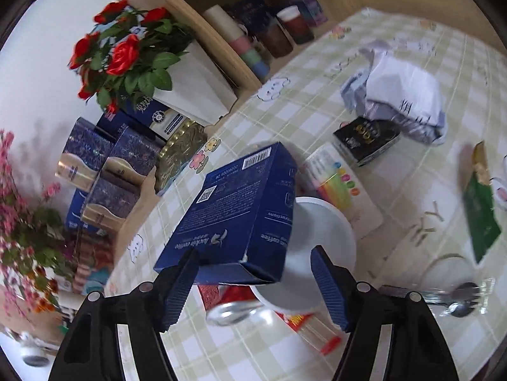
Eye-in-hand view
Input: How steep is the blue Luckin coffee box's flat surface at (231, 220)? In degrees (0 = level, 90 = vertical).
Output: 25 degrees.
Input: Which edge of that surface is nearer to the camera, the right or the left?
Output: Right.
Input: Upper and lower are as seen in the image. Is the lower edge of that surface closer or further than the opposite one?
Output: Closer.
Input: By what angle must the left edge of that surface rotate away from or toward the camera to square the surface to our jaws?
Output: Turn it 34 degrees toward the camera.
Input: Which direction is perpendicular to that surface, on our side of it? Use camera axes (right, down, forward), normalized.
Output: [-0.55, -0.73, -0.41]
